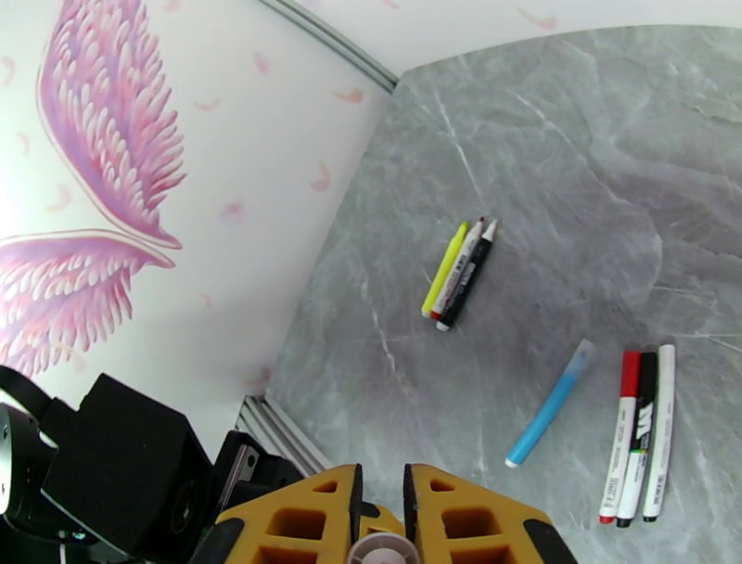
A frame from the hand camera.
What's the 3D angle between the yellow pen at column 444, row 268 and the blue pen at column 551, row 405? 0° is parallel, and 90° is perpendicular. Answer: 7°.
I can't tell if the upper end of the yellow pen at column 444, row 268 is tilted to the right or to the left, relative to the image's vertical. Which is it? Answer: To the right.
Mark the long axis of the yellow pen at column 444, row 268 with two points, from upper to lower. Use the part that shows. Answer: column 465, row 221 and column 422, row 315
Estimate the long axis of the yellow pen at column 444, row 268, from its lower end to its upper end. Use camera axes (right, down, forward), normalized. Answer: x=0.43, y=-0.90, z=0.04
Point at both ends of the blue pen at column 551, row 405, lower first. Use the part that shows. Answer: column 509, row 467 and column 589, row 341
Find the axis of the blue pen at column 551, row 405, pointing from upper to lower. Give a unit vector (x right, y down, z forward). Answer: x=-0.50, y=0.87, z=0.07
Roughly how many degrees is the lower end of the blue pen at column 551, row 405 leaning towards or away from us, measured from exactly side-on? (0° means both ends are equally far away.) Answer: Away from us by 6°.
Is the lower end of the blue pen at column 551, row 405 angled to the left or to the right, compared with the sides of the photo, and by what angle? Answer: To the left by 33°.
